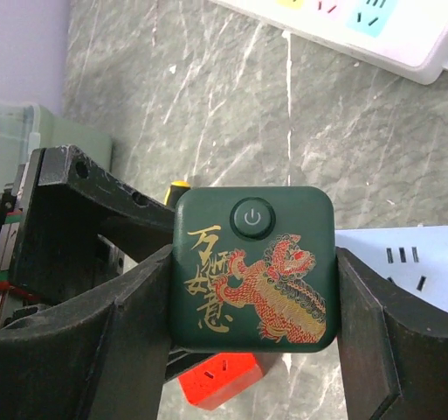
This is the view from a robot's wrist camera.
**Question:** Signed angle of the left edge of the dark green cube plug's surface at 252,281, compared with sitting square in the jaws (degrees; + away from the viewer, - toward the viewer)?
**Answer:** 1

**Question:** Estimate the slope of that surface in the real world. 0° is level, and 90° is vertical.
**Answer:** 38 degrees.

